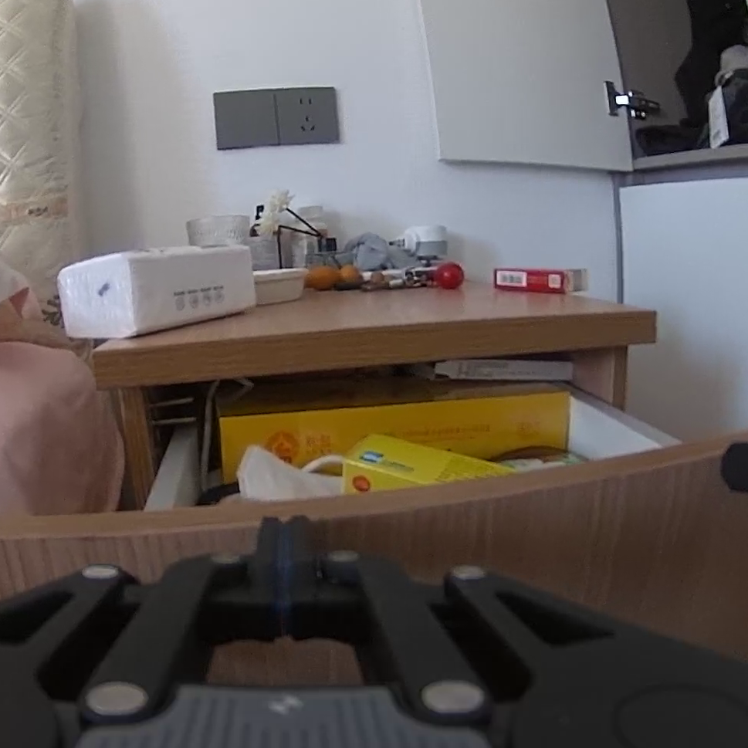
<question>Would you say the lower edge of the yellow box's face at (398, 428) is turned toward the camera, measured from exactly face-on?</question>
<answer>No.</answer>
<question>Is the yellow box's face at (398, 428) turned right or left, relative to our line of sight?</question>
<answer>Right.</answer>
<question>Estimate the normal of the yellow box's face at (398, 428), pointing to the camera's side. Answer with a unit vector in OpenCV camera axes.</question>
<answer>x=0.31, y=0.11, z=-0.94</answer>
